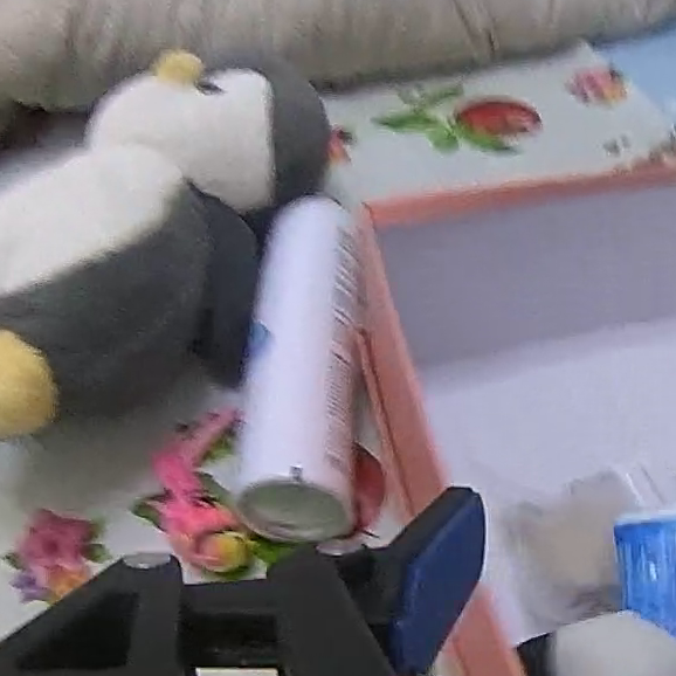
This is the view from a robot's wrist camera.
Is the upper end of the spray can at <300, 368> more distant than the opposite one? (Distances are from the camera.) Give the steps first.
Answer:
Ends: upper <313, 194>; lower <296, 542>
Axis, lower to upper (right, down, forward): x=0.02, y=-0.74, z=0.67
Result: yep
